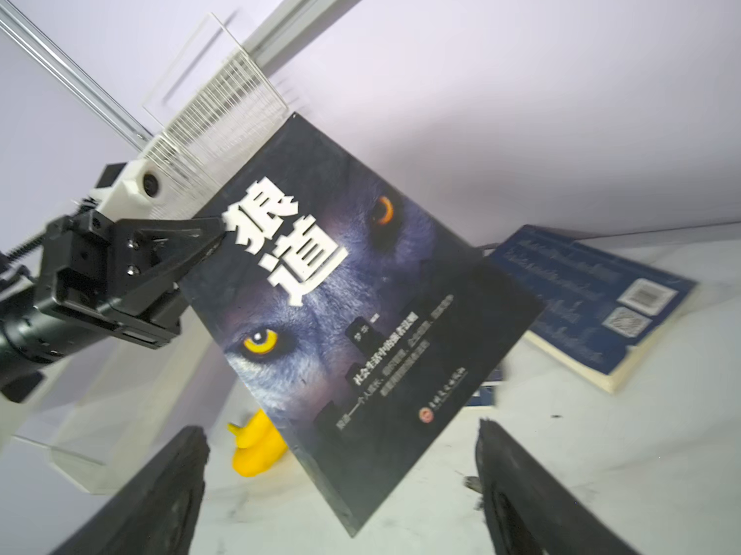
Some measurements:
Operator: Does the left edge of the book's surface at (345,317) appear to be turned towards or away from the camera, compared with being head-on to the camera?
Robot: away
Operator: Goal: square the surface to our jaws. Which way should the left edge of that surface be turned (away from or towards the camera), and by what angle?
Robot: turn it towards the camera by 13°
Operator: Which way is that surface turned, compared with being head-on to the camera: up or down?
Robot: up
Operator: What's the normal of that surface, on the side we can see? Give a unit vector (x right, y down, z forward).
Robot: [-0.12, -0.29, -0.95]
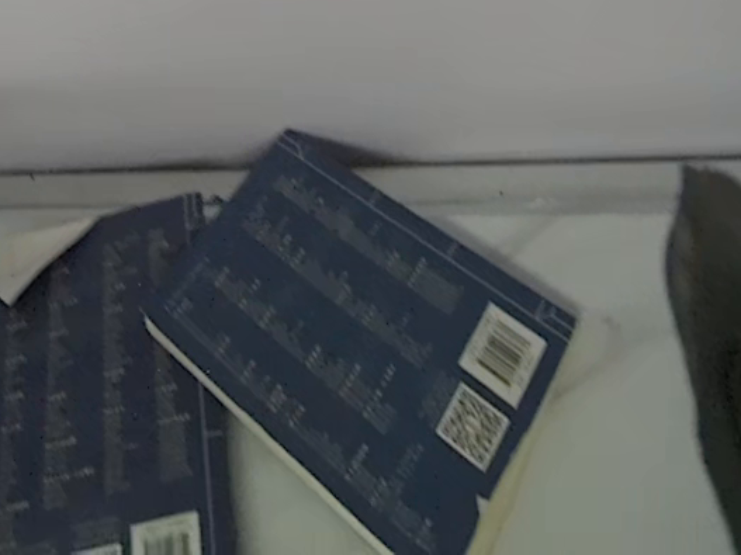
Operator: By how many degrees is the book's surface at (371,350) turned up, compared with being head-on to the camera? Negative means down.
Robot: 25
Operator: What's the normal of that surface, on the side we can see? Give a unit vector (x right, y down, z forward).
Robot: [-0.07, -0.47, -0.88]
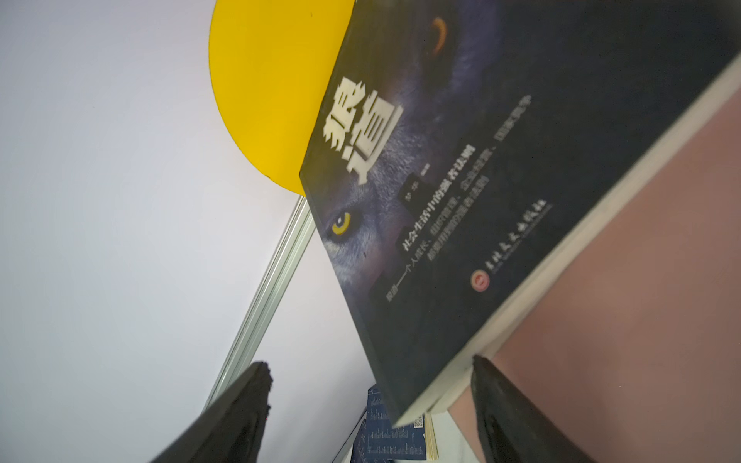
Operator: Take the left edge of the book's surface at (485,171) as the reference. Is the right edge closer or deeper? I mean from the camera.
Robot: closer
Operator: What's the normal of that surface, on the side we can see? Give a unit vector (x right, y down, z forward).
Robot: [-0.77, -0.15, -0.62]
